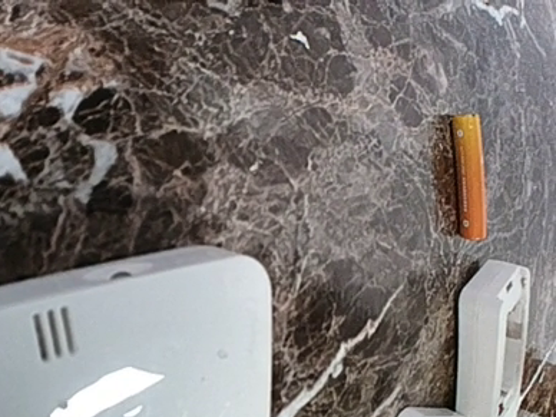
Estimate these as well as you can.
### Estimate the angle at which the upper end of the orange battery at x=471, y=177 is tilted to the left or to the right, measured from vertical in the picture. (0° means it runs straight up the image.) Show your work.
Ends: upper x=466, y=115; lower x=472, y=240
Result: To the left by 3°.

